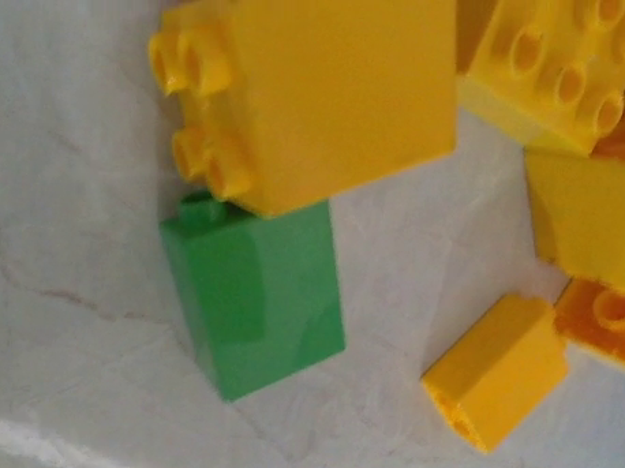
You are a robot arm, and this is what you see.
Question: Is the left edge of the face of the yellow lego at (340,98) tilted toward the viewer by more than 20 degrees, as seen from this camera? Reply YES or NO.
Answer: YES

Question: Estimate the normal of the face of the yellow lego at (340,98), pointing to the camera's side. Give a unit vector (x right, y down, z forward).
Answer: x=0.50, y=0.26, z=-0.82

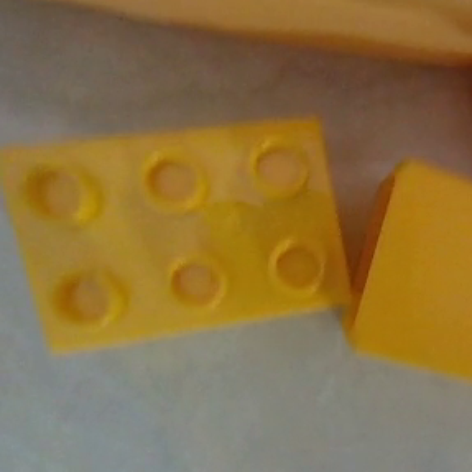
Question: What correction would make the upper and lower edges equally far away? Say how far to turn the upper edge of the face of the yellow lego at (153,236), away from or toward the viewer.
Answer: Turn it toward the viewer by 1 degree

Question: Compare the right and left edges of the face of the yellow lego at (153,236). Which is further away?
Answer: Left

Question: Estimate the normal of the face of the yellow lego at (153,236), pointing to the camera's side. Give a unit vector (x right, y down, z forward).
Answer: x=-0.12, y=-0.03, z=-0.99

